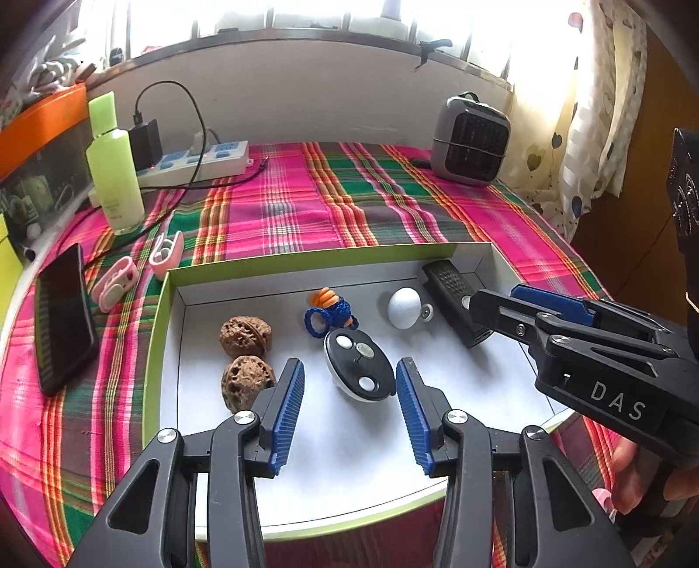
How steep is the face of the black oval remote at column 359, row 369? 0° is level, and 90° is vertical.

23°

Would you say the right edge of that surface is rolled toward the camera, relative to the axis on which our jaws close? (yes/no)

no

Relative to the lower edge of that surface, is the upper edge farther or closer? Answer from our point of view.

farther

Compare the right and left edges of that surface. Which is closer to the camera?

left

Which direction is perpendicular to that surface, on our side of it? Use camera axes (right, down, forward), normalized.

[0.47, -0.72, -0.52]

